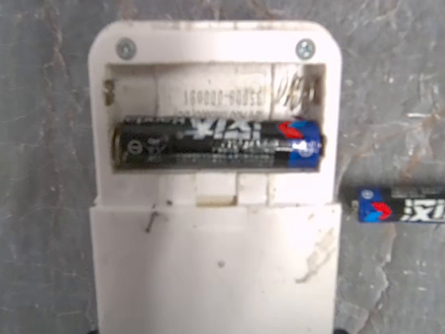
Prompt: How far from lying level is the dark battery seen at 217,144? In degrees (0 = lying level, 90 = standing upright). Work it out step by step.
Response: Ends: right 323,145; left 112,143
Axis, left to right (right, down, forward): (1.00, 0.01, 0.02)
Up: (-0.30, 0.17, -0.94)
Result: 19°

